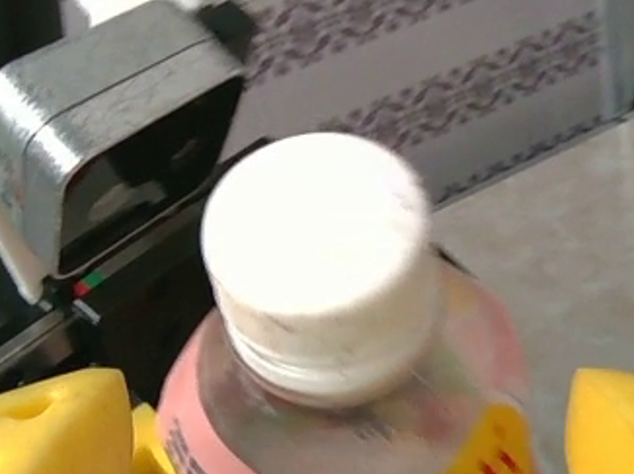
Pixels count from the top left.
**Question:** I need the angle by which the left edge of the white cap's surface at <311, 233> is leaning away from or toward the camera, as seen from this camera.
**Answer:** away from the camera by 7°

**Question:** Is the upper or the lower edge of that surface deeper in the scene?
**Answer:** the upper edge

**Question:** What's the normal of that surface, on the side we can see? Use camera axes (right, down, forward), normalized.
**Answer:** (-0.10, -0.48, -0.87)

